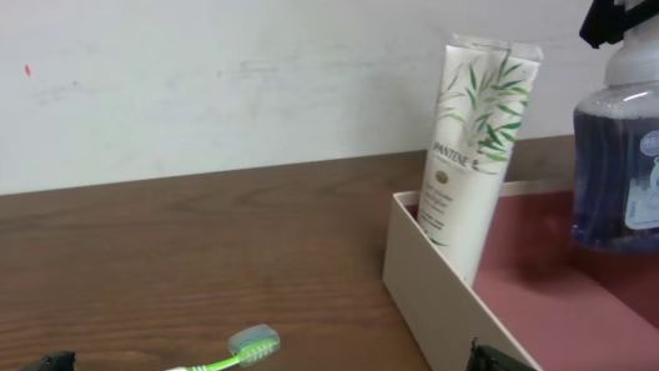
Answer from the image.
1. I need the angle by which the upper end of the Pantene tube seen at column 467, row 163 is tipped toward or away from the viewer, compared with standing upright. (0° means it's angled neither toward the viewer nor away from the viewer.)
4° away from the viewer.
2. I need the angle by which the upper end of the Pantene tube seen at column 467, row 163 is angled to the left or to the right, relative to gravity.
2° to the left.
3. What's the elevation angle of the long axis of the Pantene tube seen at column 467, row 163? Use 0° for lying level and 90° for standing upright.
86°.
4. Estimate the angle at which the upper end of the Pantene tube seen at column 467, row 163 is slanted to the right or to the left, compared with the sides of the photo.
11° to the right.
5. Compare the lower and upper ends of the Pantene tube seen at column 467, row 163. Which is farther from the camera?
The lower end.
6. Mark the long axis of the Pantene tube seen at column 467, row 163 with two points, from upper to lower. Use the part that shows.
column 491, row 34 and column 445, row 279
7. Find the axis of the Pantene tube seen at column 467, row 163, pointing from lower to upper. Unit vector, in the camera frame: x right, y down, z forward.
[0.02, -0.93, -0.37]
